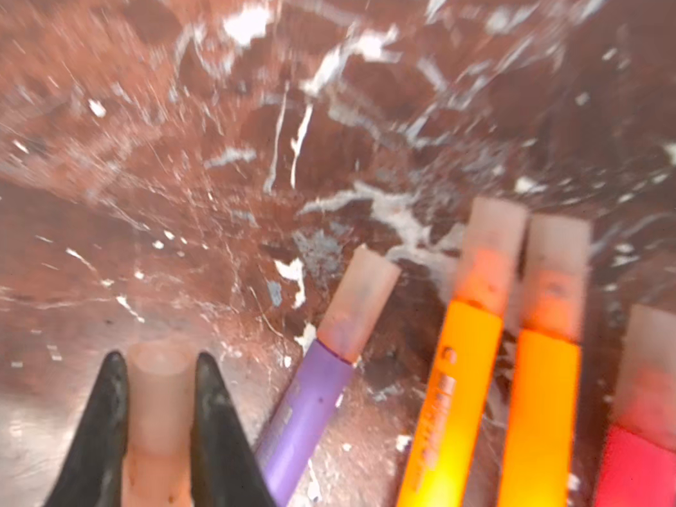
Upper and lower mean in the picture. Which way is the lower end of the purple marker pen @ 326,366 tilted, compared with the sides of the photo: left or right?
left

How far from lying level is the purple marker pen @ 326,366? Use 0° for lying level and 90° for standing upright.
1 degree

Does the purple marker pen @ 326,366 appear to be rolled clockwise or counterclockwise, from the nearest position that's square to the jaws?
clockwise

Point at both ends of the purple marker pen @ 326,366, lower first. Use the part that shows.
267,494 and 378,253

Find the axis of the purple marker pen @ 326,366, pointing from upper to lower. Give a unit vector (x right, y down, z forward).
x=-0.46, y=0.89, z=-0.04

